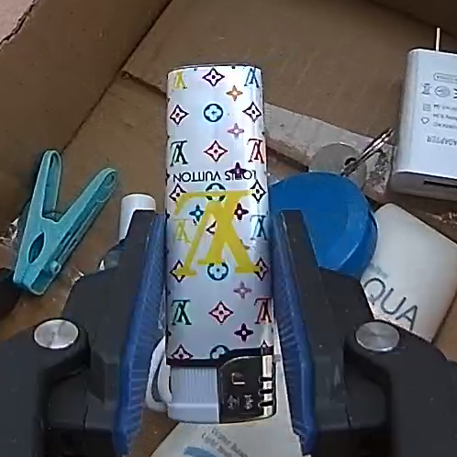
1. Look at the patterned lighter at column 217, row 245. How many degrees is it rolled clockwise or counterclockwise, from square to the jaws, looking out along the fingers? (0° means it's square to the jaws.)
2 degrees counterclockwise
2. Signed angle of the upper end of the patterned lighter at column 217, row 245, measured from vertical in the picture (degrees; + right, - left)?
-2
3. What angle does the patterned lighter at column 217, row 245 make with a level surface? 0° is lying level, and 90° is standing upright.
5 degrees
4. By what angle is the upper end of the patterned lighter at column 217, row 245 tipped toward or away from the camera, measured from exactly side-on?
7 degrees away
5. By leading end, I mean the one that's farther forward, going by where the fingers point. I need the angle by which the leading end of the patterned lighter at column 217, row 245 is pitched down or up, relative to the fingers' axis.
52 degrees up
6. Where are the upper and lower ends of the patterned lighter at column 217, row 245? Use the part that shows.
column 212, row 65 and column 222, row 422
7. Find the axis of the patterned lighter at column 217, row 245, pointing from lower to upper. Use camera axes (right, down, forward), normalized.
(-0.03, -0.99, 0.14)
